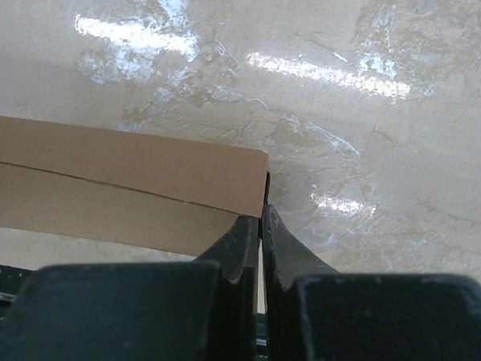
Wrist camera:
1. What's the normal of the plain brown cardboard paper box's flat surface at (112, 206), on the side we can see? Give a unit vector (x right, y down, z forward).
[-0.16, 0.22, -0.96]
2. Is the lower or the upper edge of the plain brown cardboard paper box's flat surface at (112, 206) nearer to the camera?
upper
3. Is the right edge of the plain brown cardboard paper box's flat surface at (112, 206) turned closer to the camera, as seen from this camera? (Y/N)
Y
